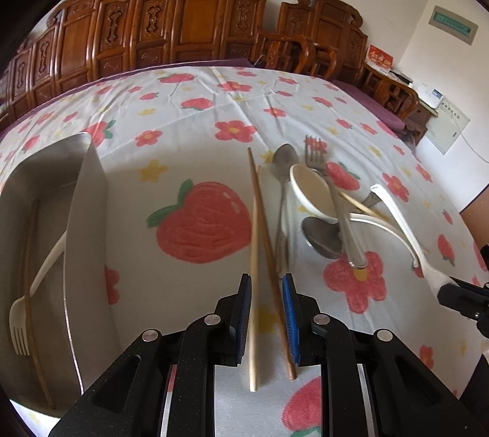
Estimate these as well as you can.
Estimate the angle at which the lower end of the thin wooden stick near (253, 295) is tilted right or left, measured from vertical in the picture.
left by 1 deg
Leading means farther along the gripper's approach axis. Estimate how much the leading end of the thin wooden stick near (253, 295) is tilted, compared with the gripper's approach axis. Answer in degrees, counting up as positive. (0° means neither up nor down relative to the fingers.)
41
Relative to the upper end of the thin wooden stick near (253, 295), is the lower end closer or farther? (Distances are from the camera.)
closer
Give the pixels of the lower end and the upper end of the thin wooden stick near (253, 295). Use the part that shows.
(253, 391) and (256, 198)
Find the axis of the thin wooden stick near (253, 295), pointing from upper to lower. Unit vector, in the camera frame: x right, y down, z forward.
x=-0.05, y=0.81, z=-0.59
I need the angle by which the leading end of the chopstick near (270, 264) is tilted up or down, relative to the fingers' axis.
up by 44 deg
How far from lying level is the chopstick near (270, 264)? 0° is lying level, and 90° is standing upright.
0 deg
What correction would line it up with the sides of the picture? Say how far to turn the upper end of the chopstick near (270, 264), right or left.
turn it right by 11 deg
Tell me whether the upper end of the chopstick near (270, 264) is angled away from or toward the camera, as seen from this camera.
away from the camera
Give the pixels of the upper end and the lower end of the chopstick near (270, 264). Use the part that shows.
(249, 147) and (292, 379)
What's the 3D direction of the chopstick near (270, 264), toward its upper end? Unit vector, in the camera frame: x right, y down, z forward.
x=-0.10, y=-0.82, z=0.56
